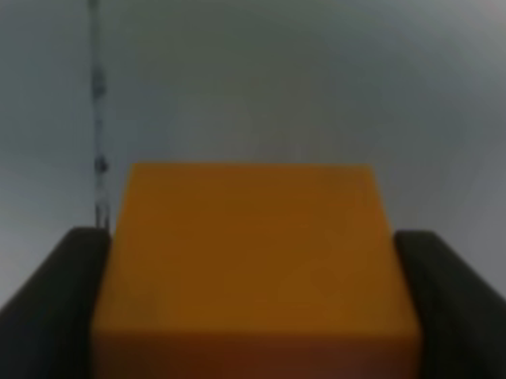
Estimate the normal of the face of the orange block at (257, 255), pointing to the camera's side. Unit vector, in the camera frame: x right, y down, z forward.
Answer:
[0.05, -0.83, -0.55]
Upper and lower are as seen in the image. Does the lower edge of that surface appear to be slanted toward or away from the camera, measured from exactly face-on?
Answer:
toward
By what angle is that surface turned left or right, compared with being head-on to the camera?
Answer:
right by 5 deg
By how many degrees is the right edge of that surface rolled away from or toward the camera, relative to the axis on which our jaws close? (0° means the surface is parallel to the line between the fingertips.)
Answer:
away by 3 deg
